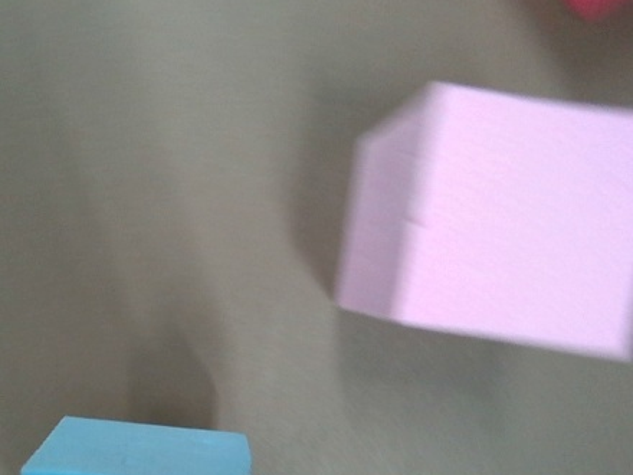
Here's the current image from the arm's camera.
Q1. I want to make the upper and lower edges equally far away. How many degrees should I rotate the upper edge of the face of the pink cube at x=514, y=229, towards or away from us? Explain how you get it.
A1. Normal (right, down, forward): (0.20, 0.01, -0.98)
Result: Turn it away from us by 1 deg.

